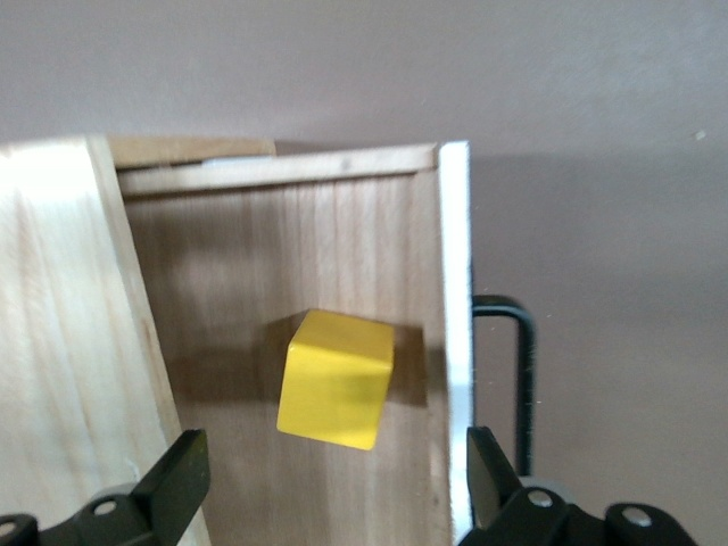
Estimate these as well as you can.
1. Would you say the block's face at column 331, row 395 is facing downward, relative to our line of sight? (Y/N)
Y
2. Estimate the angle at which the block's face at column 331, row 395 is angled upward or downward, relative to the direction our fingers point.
down by 9 degrees
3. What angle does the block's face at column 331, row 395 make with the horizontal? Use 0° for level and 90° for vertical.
2 degrees
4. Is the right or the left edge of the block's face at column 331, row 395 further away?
left
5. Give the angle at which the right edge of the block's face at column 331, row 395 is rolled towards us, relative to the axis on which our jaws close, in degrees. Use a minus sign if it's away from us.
7
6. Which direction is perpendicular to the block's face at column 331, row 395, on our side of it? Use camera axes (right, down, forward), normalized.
(-0.12, 0.27, -0.96)
